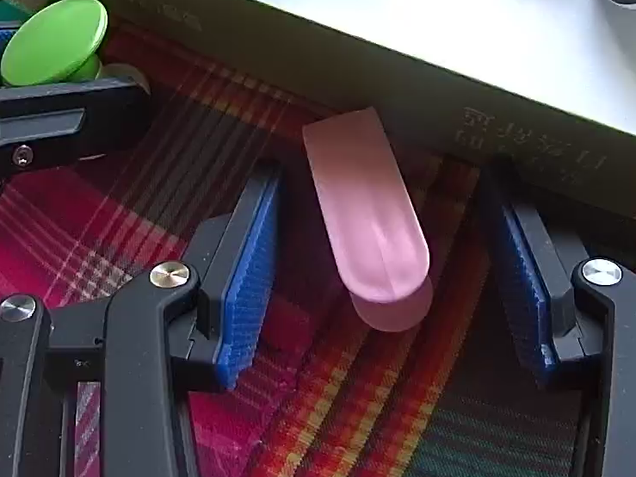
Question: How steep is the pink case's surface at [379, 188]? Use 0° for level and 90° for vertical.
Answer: 9 deg

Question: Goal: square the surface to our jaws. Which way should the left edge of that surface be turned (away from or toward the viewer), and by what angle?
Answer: turn it toward the viewer by 4 deg

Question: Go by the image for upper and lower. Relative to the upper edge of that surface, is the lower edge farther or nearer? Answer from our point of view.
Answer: nearer

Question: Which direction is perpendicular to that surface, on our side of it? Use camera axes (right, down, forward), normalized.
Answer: [-0.15, -0.43, -0.89]

